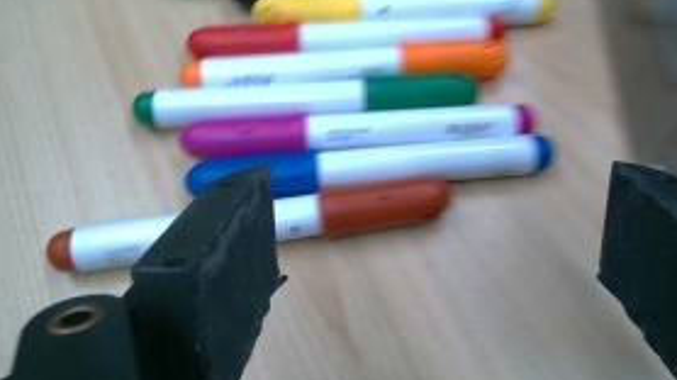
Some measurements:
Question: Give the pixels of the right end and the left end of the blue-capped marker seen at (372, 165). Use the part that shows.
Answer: (554, 158) and (185, 172)

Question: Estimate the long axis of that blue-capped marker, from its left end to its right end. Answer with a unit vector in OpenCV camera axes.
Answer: [1.00, -0.04, 0.01]

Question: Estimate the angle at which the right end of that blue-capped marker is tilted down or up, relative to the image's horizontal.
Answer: up by 2°

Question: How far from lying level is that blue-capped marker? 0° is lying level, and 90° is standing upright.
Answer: 2°

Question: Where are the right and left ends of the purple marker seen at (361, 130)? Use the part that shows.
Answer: (534, 118) and (181, 142)

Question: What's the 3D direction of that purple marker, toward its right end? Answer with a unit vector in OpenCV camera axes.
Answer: [1.00, -0.08, 0.01]

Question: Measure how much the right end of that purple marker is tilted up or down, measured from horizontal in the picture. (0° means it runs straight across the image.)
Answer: up by 4°

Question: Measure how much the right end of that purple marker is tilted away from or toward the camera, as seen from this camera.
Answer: away by 4°

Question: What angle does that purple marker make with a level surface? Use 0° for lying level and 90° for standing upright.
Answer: 1°

